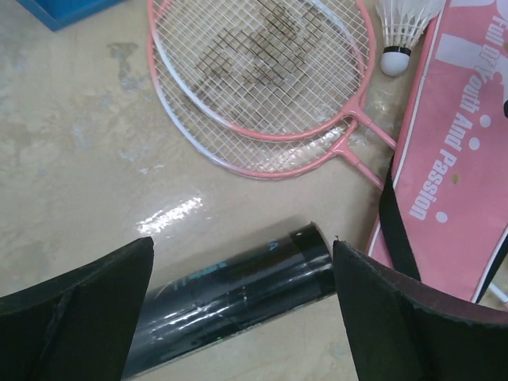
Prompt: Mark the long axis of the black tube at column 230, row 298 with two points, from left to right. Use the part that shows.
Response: column 114, row 349 and column 330, row 253

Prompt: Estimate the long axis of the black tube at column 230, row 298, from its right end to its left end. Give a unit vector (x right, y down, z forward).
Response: [-0.92, 0.40, -0.01]

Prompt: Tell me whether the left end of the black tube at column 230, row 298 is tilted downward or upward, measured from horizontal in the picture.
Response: Downward.

